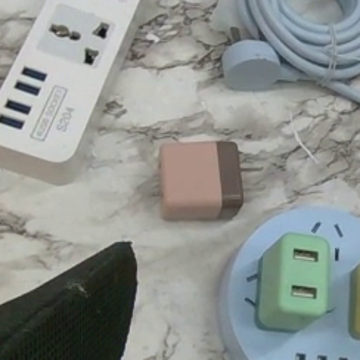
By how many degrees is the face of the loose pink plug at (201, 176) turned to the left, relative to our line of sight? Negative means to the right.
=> -7
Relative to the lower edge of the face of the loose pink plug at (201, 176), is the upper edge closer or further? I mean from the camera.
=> further
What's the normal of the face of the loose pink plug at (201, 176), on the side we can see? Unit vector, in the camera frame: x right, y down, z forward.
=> x=0.08, y=-0.38, z=-0.92
